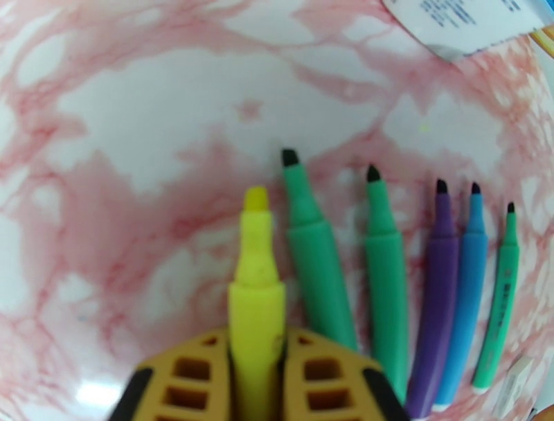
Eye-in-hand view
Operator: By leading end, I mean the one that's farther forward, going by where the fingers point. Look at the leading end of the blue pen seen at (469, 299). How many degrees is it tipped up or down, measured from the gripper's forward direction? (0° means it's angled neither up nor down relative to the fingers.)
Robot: up by 55°
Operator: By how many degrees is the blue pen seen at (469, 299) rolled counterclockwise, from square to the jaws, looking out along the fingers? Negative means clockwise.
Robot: -6
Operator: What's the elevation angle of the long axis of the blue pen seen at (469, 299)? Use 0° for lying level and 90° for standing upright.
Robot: 2°
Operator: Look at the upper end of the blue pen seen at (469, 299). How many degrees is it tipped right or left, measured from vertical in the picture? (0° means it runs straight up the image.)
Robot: right by 8°
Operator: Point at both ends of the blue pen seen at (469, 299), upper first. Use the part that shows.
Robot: (474, 183) and (440, 411)
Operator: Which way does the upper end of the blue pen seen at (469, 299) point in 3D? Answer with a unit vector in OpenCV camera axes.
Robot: x=0.07, y=-0.99, z=0.11
